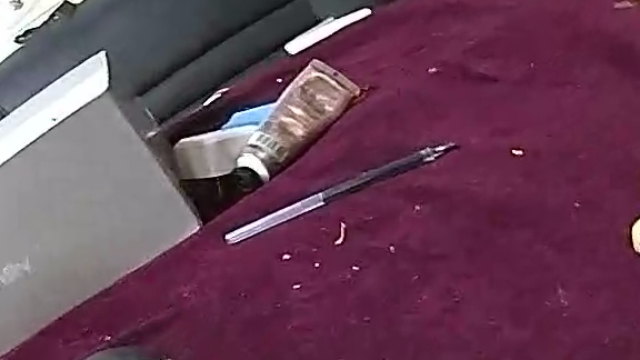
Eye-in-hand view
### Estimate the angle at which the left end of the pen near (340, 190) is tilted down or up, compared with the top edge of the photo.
Down by 23 degrees.

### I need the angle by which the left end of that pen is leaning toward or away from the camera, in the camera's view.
Away from the camera by 7 degrees.

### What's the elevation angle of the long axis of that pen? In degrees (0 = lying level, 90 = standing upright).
1 degree.

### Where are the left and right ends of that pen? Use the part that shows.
(225, 241) and (455, 144)

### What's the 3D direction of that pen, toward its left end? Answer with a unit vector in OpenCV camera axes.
x=-0.90, y=0.41, z=0.14

